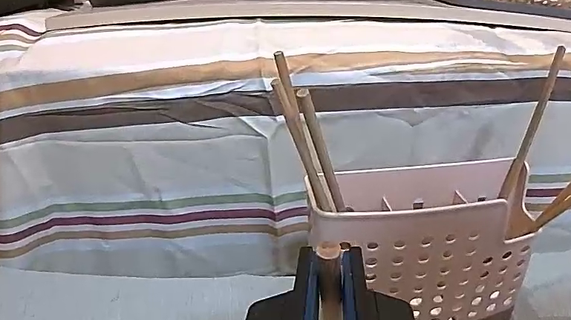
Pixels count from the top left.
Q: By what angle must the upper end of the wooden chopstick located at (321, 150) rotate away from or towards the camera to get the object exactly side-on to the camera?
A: turn it away from the camera by 37 deg
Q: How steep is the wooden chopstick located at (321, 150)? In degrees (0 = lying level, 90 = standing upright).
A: 69 deg
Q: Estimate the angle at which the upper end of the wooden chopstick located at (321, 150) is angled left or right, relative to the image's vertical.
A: left by 19 deg
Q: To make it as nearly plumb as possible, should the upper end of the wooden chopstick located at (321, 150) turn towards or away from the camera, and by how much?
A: turn it away from the camera by 14 deg
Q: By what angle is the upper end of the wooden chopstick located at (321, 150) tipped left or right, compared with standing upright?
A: left by 16 deg
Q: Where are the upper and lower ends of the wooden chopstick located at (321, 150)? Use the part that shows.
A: (300, 88) and (342, 211)
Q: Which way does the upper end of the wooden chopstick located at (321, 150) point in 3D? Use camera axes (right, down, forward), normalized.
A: (-0.30, -0.75, -0.58)
